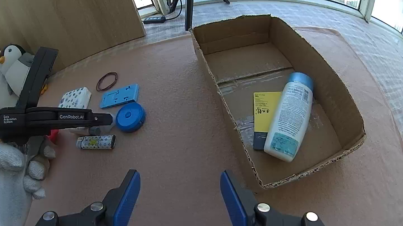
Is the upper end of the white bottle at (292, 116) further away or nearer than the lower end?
Further away.

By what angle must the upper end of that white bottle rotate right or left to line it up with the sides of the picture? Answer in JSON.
{"turn": "left", "degrees": 16}

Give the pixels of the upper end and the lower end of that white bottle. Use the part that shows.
(302, 73) and (278, 158)

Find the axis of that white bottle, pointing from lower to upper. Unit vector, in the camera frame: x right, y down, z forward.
[0.51, -0.74, 0.43]

